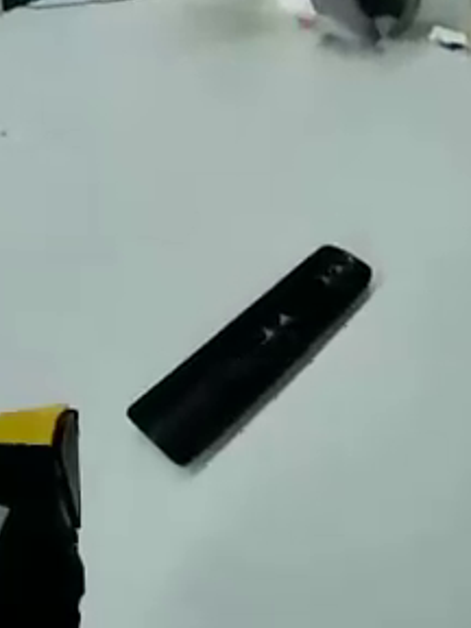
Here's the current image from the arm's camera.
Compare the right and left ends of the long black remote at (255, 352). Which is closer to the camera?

left

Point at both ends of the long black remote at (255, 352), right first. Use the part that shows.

(355, 254) and (154, 445)

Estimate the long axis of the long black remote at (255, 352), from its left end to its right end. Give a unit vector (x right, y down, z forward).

x=0.69, y=-0.60, z=0.39

